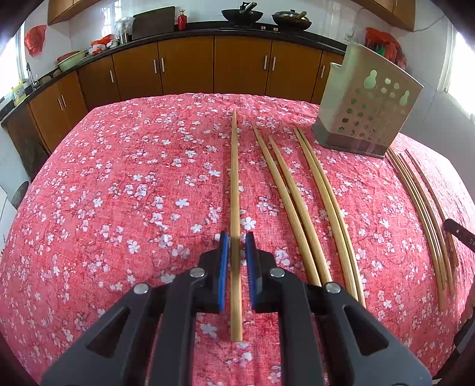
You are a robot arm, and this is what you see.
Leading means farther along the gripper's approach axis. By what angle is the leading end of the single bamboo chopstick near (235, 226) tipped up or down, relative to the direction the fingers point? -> up by 36°
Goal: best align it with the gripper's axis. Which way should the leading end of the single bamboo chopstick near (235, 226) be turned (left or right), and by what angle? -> turn it right by 1°
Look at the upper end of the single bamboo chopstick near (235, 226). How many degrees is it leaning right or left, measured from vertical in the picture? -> 0°
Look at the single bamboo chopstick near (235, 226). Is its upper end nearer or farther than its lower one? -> farther
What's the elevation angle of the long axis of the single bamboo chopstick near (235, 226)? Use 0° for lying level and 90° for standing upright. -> 0°
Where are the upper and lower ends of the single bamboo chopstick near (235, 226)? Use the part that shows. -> (234, 109) and (236, 341)
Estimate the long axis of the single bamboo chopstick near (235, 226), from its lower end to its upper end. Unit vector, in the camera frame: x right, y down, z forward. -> (-0.01, -0.78, 0.63)
